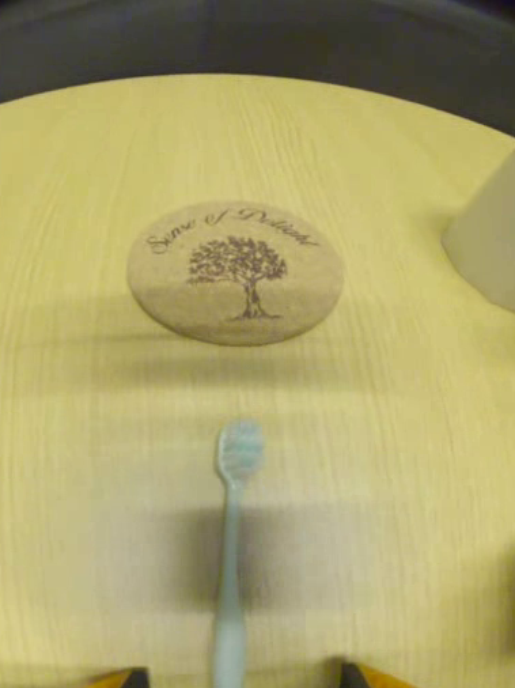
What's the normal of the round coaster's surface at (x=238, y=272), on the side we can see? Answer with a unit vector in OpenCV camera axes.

x=0.14, y=-0.48, z=-0.87

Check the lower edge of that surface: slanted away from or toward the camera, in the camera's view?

Toward

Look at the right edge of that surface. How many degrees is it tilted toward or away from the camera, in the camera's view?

7 degrees away

